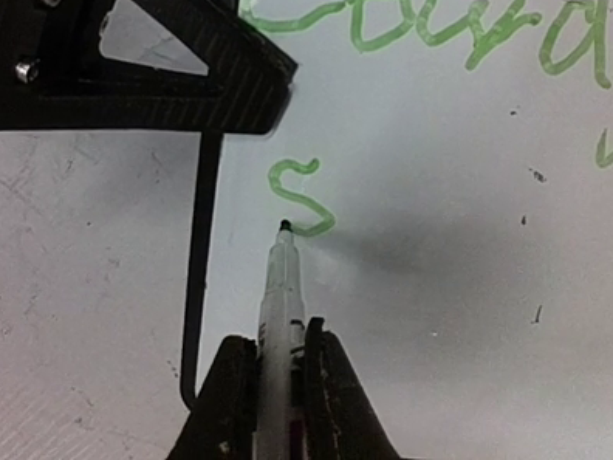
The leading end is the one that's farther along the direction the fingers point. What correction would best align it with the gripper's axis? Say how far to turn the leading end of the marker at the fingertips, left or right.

turn it 2° left

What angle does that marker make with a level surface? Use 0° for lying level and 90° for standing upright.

38°

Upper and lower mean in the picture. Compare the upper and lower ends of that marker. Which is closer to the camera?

the lower end

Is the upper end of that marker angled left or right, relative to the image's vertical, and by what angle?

3° right

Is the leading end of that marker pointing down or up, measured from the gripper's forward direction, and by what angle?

16° down

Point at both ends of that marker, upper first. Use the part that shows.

285,222 and 275,459

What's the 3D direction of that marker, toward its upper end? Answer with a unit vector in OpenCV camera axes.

x=-0.02, y=-0.44, z=0.90

